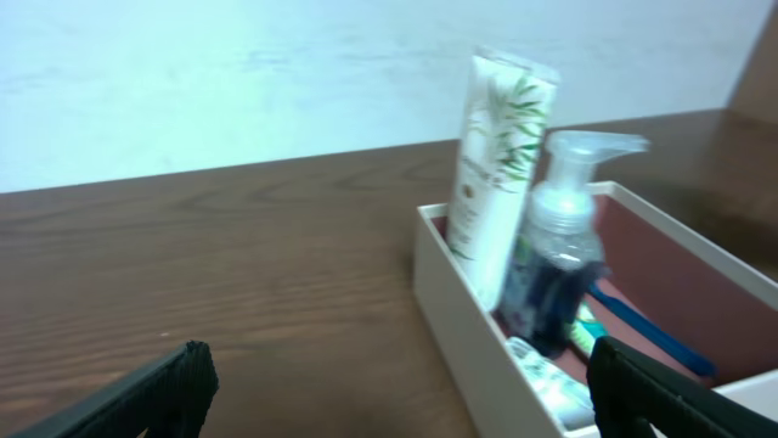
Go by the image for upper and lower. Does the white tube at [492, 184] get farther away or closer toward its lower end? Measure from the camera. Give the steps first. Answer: Ends: lower [468, 307]; upper [517, 51]
Axis, upper to lower (right, down, forward): (-0.04, 0.86, 0.51)
Result: Farther away.
